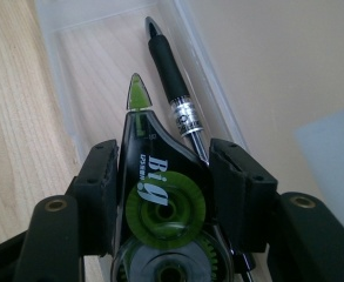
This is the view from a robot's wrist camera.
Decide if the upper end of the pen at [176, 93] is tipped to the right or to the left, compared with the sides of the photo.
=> left
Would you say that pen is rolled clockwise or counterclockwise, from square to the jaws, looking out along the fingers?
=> CCW
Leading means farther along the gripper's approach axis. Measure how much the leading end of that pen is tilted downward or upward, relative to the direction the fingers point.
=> 56° up
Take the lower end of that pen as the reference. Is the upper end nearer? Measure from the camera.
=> no
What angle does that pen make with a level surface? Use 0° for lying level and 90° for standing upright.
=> 2°
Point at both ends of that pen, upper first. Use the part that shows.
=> [146, 17] and [204, 165]
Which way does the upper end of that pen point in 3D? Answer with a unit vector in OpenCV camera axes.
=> (-0.33, -0.92, 0.23)
